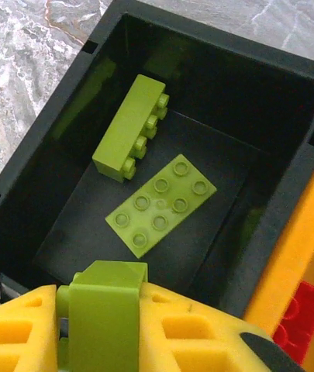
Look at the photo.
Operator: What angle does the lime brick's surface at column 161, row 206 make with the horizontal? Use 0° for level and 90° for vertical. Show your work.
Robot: Normal (right, down, forward): (0.03, -0.22, -0.97)
Up: (0.02, -0.23, -0.97)
Result: 1 degree
